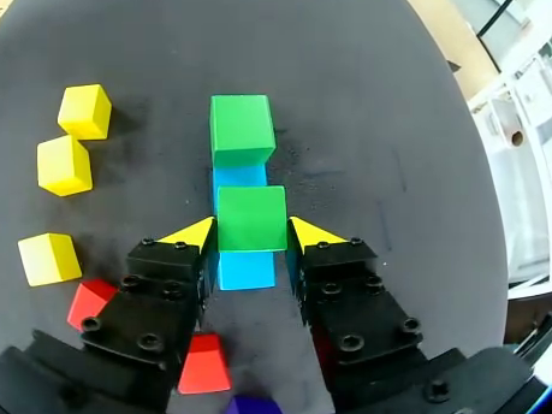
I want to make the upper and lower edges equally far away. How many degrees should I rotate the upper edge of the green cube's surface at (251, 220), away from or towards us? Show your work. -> Normal (right, down, forward): (0.18, -0.16, -0.97)
Result: Turn it 6 deg towards us
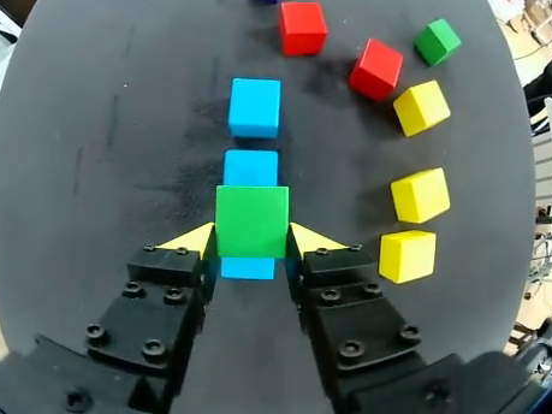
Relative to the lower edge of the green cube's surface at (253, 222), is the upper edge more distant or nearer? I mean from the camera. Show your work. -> Normal (right, down, forward): (0.03, 0.08, -1.00)
Result: Nearer
